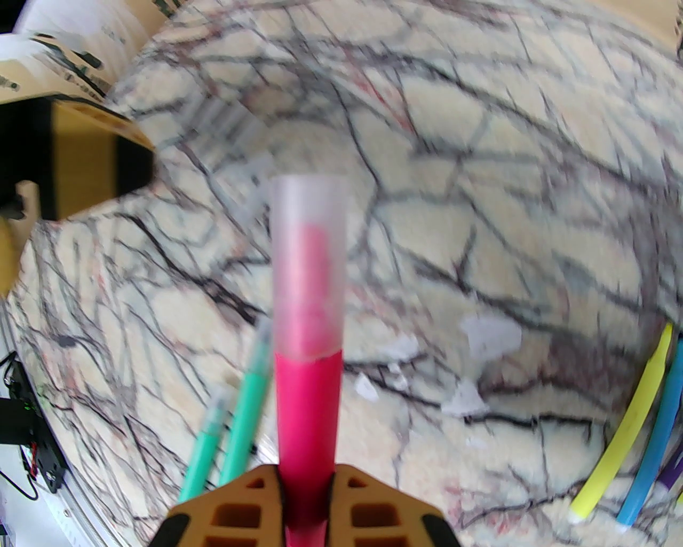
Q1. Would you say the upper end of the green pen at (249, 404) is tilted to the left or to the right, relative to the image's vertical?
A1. To the right

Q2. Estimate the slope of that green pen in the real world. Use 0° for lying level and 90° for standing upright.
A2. 3 degrees

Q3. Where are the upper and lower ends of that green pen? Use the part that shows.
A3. (272, 319) and (228, 488)

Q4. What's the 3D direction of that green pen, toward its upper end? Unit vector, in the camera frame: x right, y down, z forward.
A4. [0.23, -0.94, 0.25]

